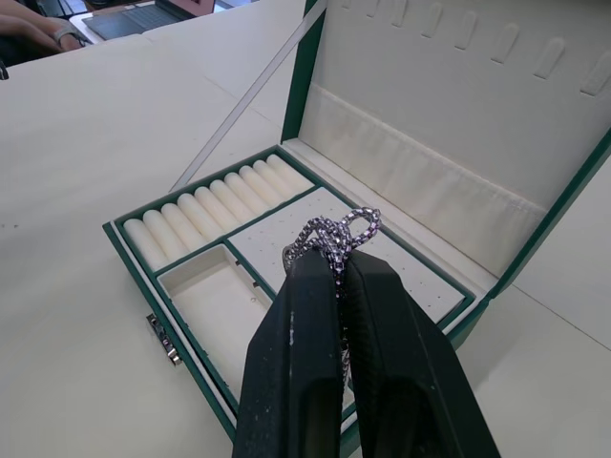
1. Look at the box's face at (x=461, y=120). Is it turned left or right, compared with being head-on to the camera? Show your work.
Normal (right, down, forward): x=-0.75, y=0.26, z=-0.61
Result: left
